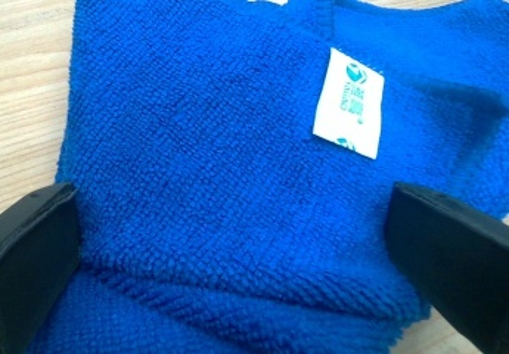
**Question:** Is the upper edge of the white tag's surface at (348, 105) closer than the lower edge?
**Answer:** Nope

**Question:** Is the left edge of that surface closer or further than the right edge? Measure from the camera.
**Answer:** Closer

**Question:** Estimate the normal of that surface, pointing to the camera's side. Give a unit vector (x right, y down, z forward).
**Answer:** x=0.27, y=-0.36, z=-0.89

